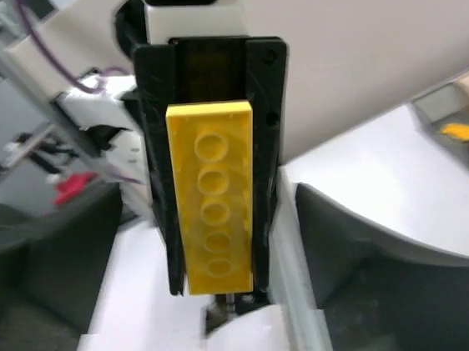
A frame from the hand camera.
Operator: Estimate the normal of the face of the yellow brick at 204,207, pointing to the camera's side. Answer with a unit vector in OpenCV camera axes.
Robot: [0.10, 0.46, -0.88]
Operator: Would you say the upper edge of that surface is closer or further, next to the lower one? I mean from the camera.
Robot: closer
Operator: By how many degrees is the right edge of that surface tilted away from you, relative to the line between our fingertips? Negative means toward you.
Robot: 4
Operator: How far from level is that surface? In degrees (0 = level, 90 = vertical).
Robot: 86°
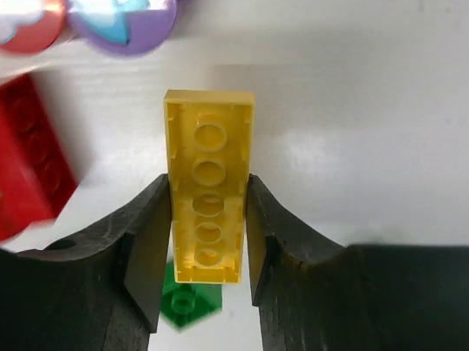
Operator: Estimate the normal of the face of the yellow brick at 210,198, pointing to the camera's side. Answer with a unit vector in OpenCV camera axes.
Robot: [0.01, 0.57, -0.82]
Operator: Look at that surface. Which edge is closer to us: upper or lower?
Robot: the upper edge
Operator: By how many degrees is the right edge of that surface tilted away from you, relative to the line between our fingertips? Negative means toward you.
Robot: -1
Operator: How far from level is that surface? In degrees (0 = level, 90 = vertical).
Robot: 5°
